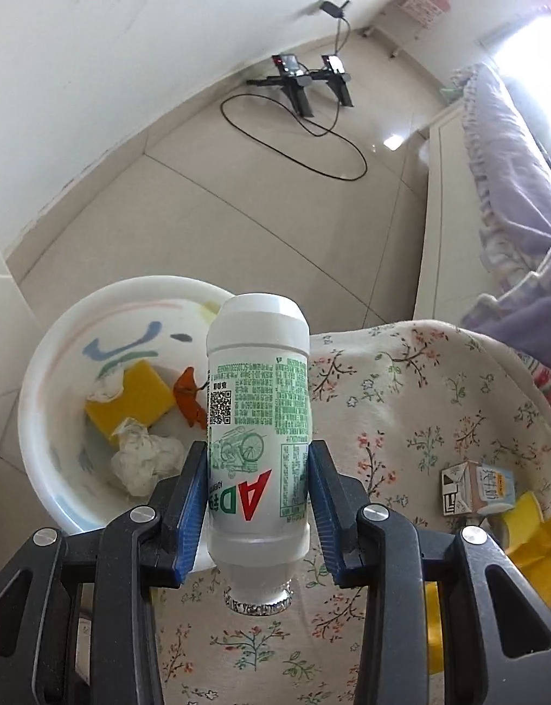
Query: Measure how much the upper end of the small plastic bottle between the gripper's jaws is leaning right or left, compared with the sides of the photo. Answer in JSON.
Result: {"direction": "none", "degrees": 0}
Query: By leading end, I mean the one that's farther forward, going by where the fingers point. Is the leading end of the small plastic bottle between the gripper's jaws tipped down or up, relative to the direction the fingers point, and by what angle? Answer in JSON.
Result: {"direction": "up", "degrees": 62}
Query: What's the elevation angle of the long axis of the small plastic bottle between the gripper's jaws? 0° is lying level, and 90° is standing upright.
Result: 1°.
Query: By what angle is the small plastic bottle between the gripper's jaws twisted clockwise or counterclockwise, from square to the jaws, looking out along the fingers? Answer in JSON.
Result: {"direction": "none", "degrees": 0}
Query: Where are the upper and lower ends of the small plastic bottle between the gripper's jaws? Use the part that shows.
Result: <260, 292> and <259, 615>
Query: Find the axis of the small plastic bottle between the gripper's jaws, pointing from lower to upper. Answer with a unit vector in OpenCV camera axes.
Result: x=-0.01, y=-0.97, z=0.25
